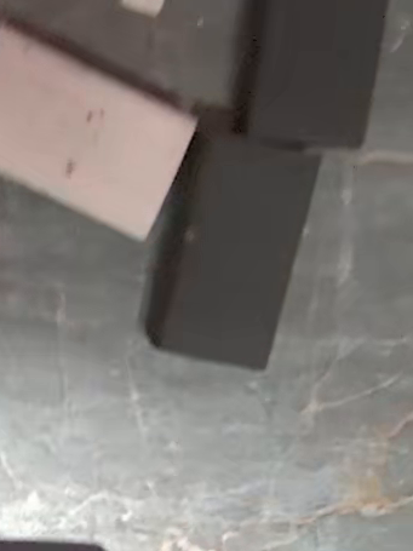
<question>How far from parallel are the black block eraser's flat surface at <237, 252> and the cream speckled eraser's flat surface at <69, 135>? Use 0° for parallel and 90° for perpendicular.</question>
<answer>0°.</answer>
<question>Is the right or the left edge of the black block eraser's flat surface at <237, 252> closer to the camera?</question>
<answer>Left.</answer>
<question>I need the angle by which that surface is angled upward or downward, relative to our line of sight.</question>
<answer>Down by 7°.</answer>
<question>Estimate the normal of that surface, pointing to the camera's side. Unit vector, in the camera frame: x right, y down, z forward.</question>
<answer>x=0.28, y=0.13, z=-0.95</answer>
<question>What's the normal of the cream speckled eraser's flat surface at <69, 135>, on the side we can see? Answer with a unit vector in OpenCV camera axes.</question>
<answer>x=0.28, y=0.14, z=-0.95</answer>
